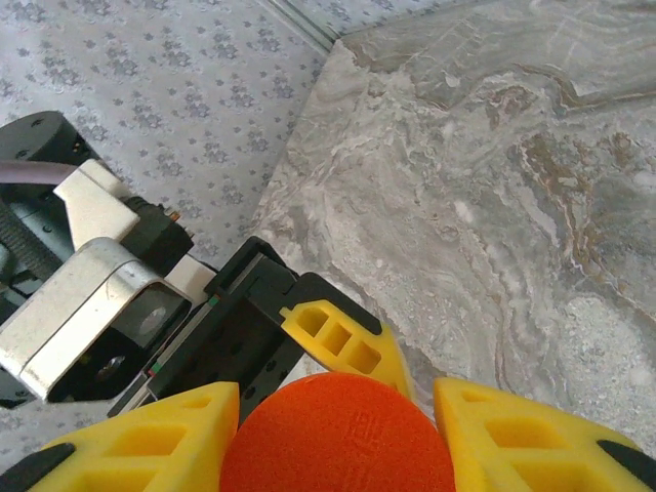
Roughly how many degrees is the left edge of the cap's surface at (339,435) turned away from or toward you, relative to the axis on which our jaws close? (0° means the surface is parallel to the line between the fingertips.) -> 0°
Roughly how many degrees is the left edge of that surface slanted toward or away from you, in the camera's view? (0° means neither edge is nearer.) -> 0°
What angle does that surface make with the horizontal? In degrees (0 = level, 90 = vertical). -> 46°
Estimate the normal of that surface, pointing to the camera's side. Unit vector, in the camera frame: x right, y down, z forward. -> (-0.02, -0.49, -0.87)
